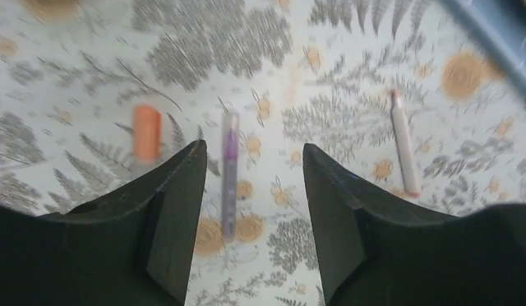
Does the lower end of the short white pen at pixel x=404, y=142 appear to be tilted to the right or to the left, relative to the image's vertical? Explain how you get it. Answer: Ends: lower x=414, y=197; upper x=394, y=90
Result: To the right
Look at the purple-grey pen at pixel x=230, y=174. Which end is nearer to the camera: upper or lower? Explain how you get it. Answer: Ends: lower x=228, y=241; upper x=231, y=111
Axis, upper to lower (right, down, forward): x=-0.04, y=0.95, z=0.30
Result: The upper end
